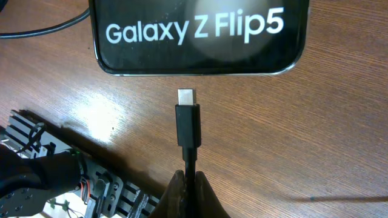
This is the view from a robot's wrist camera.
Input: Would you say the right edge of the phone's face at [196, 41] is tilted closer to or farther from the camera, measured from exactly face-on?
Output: Closer
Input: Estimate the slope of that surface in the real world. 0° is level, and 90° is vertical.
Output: 14°
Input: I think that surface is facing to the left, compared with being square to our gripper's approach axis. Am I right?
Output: Yes
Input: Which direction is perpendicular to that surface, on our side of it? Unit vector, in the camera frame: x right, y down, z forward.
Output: x=-0.25, y=0.23, z=-0.94
